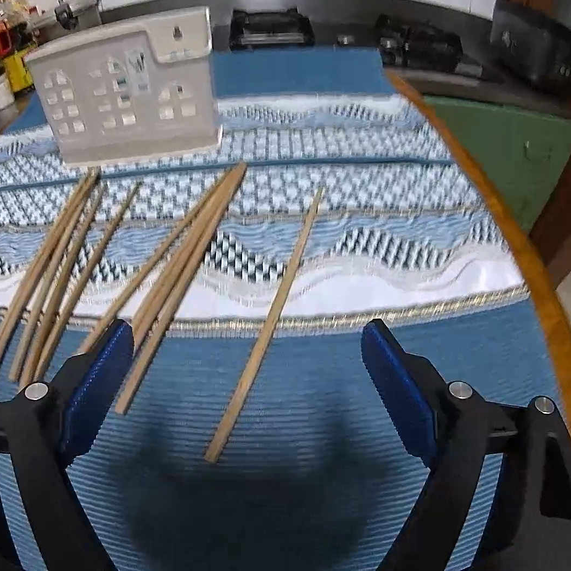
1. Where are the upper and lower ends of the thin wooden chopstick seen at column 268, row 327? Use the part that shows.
column 321, row 188 and column 208, row 462
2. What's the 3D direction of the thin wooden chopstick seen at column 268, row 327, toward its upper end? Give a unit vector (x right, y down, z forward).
(0.30, -0.79, 0.54)
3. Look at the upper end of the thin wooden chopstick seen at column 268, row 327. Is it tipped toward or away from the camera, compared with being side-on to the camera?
Away from the camera
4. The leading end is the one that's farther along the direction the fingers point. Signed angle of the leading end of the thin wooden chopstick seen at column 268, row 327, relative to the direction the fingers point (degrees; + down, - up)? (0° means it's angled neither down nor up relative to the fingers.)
-34
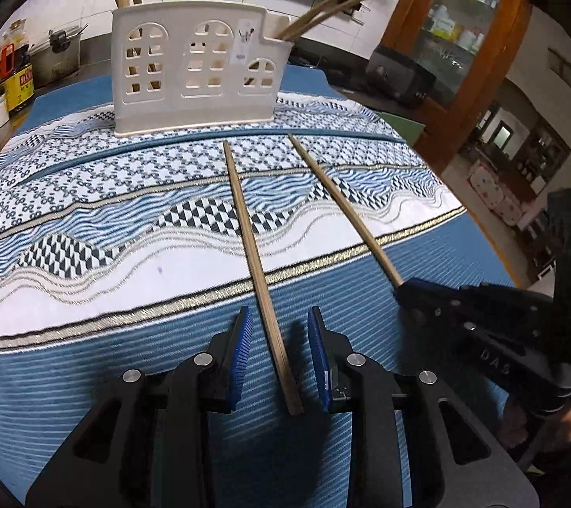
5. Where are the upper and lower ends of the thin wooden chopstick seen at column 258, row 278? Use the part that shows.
column 226, row 140 and column 297, row 414
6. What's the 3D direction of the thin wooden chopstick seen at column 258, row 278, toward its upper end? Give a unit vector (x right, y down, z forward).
(-0.28, -0.83, 0.48)
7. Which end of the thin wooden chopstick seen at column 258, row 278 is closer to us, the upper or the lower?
The lower end
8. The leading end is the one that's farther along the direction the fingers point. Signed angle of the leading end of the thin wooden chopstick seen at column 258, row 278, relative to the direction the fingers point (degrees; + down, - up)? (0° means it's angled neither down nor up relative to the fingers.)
-44
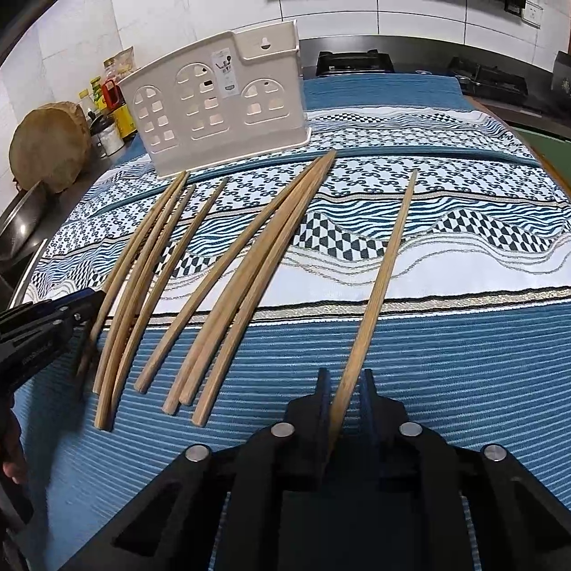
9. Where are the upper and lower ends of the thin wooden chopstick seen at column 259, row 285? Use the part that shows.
column 336, row 151 and column 198, row 425
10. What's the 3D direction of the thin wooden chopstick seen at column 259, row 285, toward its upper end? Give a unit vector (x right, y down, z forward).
(0.37, -0.81, 0.46)
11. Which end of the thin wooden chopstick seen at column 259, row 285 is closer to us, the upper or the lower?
The lower end
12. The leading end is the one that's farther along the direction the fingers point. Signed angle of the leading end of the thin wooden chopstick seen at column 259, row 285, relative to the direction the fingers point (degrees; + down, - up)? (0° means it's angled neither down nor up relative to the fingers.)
-47
